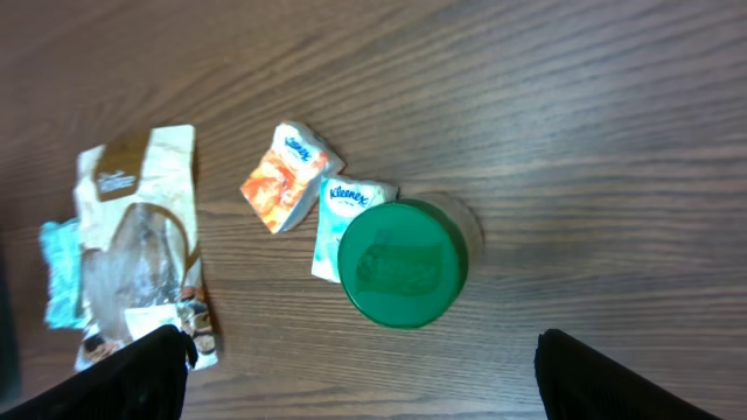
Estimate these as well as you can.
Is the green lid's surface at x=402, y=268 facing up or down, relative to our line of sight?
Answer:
down
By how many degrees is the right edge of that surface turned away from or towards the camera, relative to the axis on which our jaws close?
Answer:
23 deg towards
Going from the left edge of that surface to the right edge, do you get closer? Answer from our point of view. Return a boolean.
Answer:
true
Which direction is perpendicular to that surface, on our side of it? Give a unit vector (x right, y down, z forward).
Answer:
[-0.39, 0.09, -0.92]
